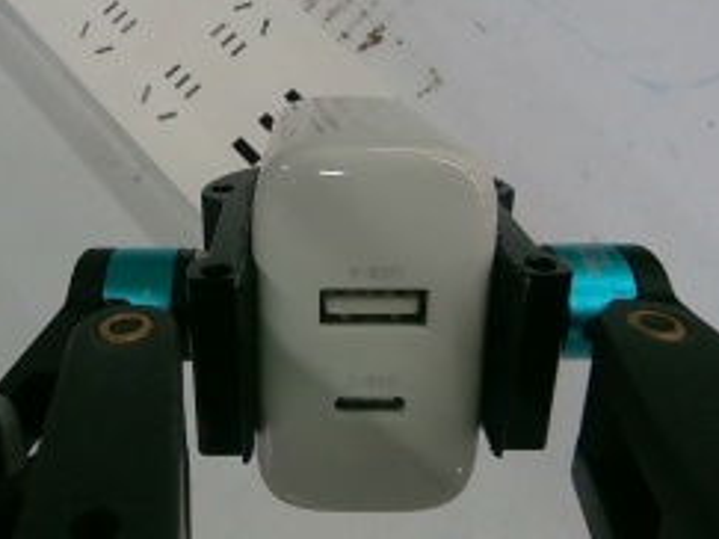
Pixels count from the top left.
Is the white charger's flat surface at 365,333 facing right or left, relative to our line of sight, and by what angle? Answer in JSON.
{"direction": "right", "degrees": 6}
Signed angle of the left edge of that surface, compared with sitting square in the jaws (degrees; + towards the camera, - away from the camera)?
-1
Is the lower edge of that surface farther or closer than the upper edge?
farther
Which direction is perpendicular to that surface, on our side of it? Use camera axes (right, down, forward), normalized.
x=0.09, y=0.38, z=-0.92
